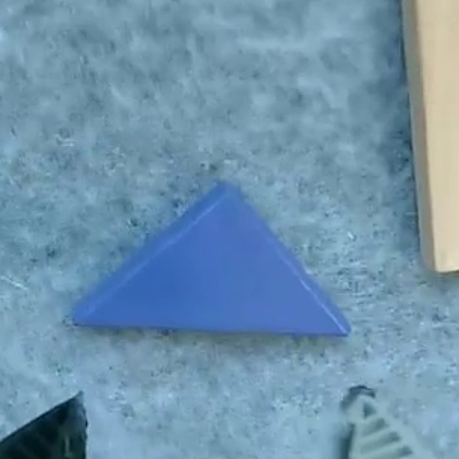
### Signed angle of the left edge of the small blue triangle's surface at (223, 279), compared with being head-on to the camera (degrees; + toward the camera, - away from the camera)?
7

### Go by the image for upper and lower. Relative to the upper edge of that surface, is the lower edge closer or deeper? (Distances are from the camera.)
Deeper

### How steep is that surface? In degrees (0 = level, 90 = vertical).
2°

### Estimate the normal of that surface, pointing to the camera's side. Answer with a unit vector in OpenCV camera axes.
(0.13, 0.24, -0.96)

